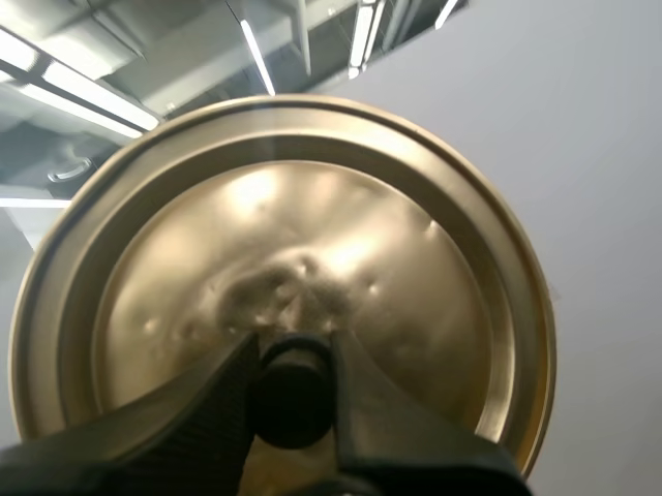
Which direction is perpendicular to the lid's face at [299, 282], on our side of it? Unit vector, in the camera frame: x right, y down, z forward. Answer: [0.01, 0.01, -1.00]
